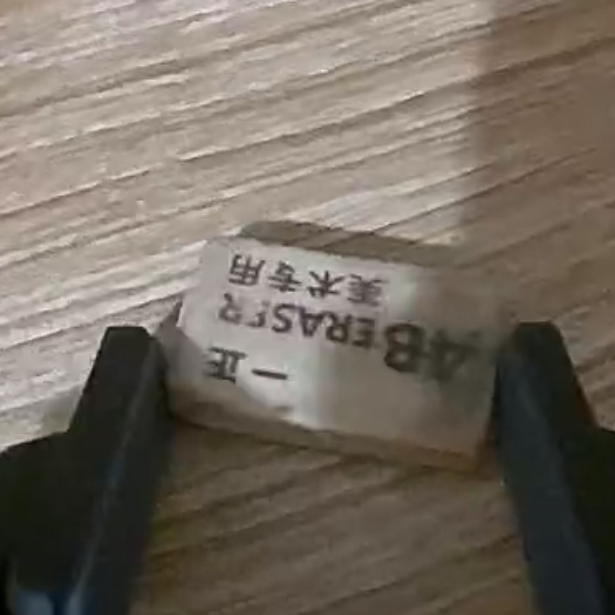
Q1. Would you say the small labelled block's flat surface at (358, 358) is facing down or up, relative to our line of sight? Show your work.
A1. Normal (right, down, forward): (-0.01, -0.40, -0.92)
Result: Up

